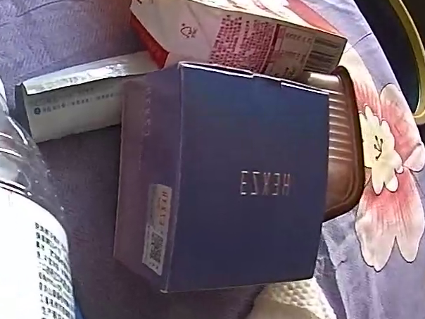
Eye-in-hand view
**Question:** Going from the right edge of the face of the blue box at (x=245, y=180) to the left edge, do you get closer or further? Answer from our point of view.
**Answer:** closer

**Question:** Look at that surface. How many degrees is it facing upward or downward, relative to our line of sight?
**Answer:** down by 6°

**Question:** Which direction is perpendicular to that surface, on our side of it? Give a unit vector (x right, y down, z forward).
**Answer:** x=0.55, y=0.04, z=-0.84

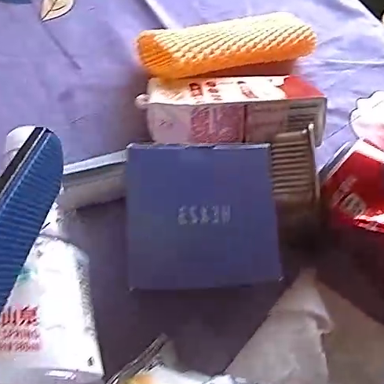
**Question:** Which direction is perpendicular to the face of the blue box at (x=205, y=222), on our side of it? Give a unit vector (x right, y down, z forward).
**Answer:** x=0.14, y=-0.16, z=-0.98

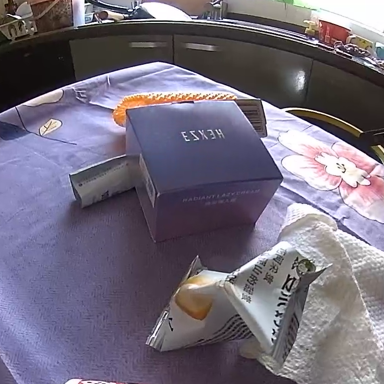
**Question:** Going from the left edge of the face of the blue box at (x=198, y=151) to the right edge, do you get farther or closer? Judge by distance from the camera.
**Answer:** farther

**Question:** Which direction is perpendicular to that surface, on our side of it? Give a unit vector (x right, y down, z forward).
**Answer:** x=0.16, y=-0.59, z=-0.79

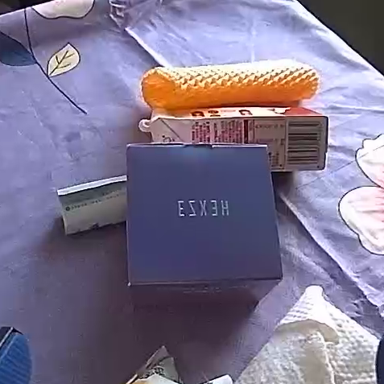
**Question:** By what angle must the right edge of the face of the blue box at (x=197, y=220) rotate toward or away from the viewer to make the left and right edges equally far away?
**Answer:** turn it toward the viewer by 7°

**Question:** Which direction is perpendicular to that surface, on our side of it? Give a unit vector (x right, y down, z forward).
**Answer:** x=0.10, y=-0.40, z=-0.91

